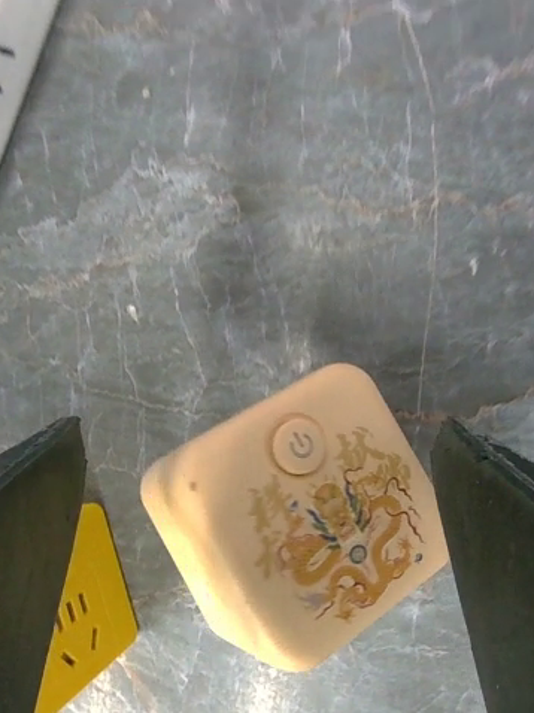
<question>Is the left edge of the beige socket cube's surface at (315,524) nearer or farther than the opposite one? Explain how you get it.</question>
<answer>Normal (right, down, forward): x=0.33, y=-0.19, z=-0.92
Result: Nearer.</answer>
